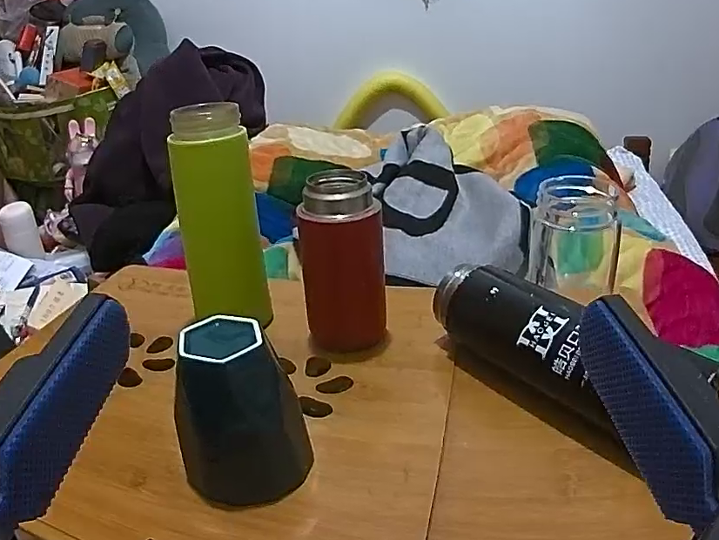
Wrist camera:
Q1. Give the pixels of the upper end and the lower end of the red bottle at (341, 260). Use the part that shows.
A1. (332, 169) and (349, 351)

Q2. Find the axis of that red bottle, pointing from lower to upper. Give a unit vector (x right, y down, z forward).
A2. x=-0.08, y=-0.92, z=-0.39

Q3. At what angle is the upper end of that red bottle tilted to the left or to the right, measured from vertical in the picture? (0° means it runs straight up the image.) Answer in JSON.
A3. {"direction": "left", "degrees": 5}

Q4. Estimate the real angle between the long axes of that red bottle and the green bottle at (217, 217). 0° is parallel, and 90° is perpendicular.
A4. 4 degrees

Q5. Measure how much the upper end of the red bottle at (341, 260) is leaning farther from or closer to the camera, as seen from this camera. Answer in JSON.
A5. {"direction": "closer", "degrees": 22}

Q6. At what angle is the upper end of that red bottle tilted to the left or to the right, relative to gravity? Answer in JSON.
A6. {"direction": "left", "degrees": 2}

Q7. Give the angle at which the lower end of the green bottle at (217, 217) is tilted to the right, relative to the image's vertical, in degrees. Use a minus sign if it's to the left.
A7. 9

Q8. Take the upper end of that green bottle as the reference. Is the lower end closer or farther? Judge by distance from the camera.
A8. Farther

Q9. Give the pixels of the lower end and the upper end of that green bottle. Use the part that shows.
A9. (237, 331) and (202, 103)

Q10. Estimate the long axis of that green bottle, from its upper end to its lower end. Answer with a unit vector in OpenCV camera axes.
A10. x=0.07, y=0.90, z=0.44

